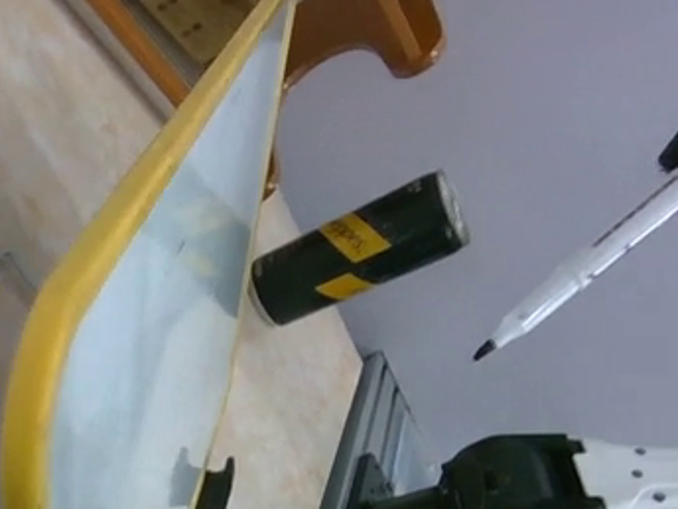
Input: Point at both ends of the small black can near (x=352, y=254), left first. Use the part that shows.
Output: (x=256, y=299) and (x=457, y=204)
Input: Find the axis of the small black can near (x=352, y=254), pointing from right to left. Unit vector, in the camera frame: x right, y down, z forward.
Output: [-0.88, 0.40, 0.25]
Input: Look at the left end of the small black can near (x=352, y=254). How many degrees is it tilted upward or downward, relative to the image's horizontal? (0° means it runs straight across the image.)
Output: Downward by 25 deg
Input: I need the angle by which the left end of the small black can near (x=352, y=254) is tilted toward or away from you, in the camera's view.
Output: Away from me by 14 deg
